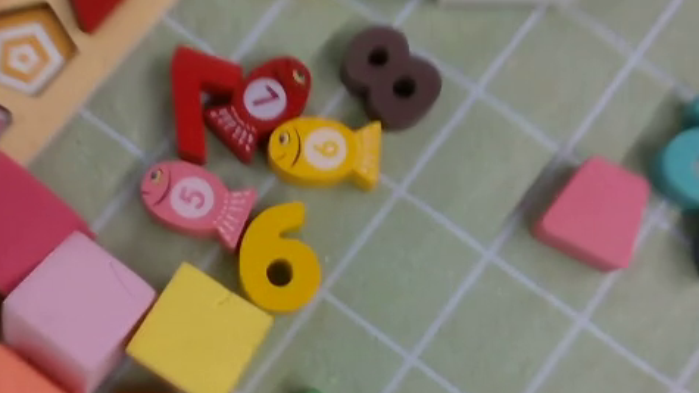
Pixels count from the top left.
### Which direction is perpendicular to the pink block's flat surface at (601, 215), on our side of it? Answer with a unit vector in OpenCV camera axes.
[0.12, -0.33, -0.94]

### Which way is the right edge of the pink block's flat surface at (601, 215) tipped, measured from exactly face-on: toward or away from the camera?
away

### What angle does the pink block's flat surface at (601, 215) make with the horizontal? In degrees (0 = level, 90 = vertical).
3°

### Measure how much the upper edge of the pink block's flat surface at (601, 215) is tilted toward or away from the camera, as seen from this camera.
19° away

